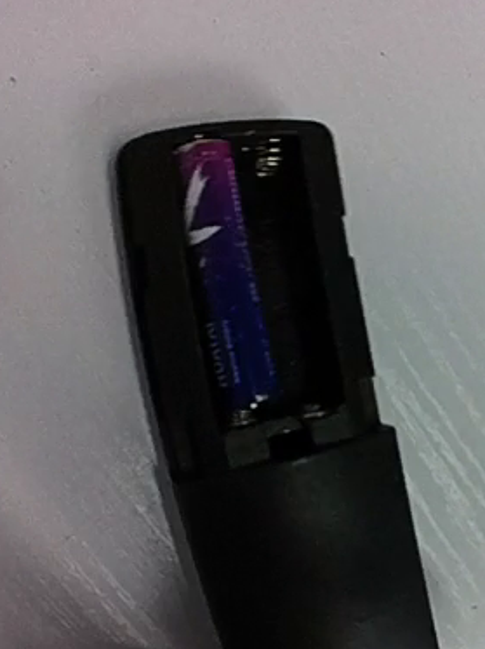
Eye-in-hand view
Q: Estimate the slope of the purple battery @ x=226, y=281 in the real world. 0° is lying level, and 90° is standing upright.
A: 0 degrees.
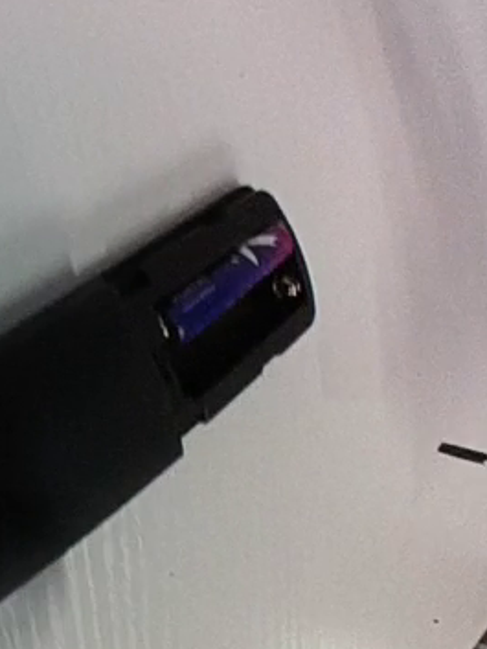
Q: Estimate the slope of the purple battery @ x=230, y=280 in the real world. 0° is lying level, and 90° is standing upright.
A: 0 degrees.
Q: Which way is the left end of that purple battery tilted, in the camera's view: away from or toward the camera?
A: Toward.
